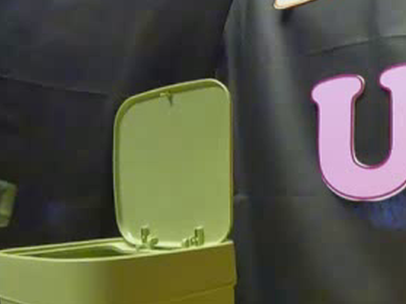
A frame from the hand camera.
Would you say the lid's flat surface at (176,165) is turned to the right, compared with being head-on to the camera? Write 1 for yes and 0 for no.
0
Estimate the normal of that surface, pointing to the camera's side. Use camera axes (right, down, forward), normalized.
[-0.67, -0.01, -0.74]
